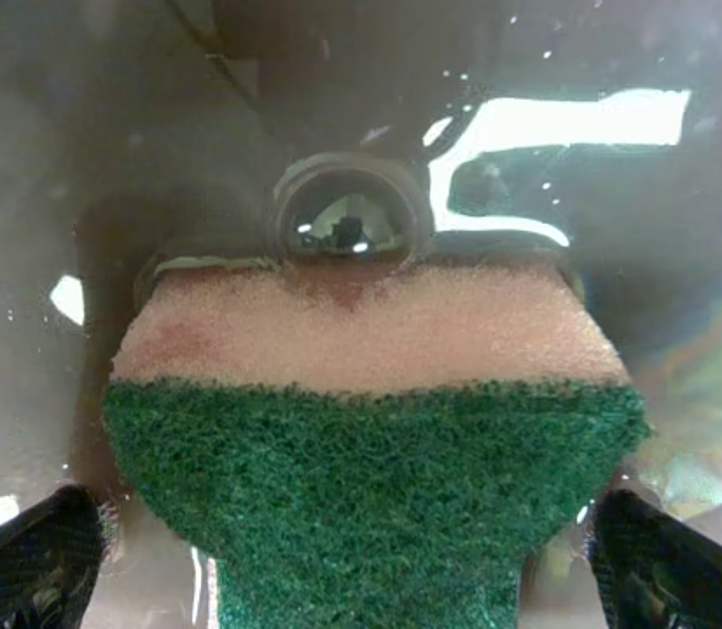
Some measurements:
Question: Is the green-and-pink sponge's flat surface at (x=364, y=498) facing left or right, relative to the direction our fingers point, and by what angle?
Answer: left by 1°

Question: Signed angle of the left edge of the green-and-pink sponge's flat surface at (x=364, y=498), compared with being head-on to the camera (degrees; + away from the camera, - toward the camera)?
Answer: 1

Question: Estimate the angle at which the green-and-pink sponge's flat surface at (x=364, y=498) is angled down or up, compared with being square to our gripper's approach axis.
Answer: down by 4°

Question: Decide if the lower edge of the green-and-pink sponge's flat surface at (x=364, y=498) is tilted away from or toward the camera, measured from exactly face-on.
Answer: away from the camera

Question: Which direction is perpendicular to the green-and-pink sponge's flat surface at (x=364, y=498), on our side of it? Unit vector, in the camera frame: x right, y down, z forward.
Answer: x=-0.01, y=0.49, z=-0.87

